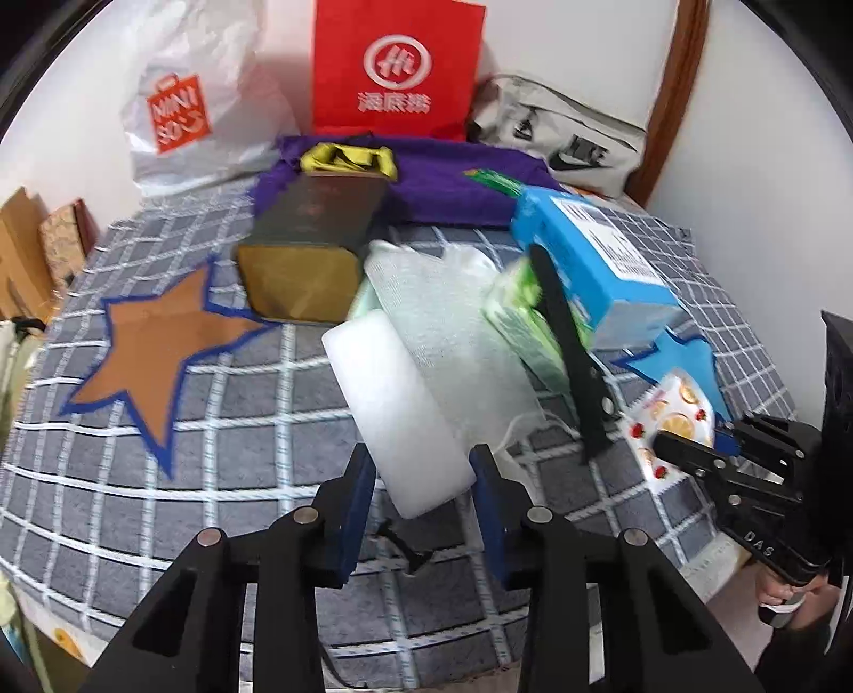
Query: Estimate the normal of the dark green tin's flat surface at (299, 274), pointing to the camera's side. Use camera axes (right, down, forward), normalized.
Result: (-0.05, 0.77, -0.63)
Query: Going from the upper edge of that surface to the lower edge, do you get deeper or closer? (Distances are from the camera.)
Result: Deeper.
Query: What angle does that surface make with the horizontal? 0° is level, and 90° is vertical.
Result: 90°.
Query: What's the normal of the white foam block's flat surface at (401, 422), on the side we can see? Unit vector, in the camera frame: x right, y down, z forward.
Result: (-0.04, -0.36, -0.93)
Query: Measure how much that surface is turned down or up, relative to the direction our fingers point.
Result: 32° up.
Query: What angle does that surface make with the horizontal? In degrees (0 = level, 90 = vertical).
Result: 21°.
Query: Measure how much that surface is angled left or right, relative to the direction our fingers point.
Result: 4° left.
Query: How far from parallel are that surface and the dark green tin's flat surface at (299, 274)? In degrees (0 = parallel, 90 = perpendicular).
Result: 72°.
